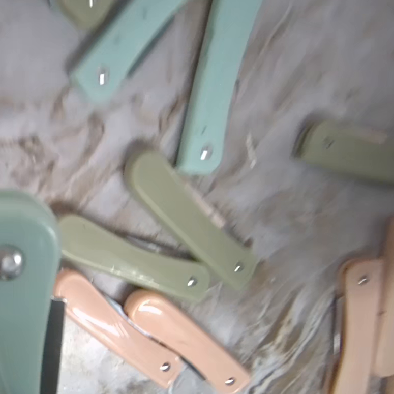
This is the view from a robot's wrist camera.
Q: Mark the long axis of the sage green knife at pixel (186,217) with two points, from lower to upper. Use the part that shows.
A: (249,283) and (130,158)
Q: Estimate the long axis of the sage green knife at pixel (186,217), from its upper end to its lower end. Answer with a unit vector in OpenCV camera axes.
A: [0.58, 0.66, 0.49]
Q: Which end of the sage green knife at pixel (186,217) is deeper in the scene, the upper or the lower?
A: the lower end
